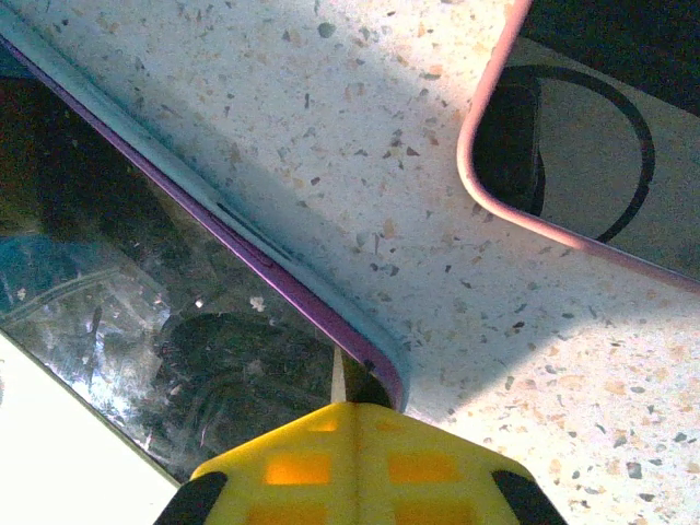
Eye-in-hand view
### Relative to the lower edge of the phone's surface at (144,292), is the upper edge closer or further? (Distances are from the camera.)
closer

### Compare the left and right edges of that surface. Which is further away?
the left edge

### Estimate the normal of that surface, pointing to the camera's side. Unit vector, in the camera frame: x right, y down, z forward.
x=-0.23, y=0.23, z=-0.95

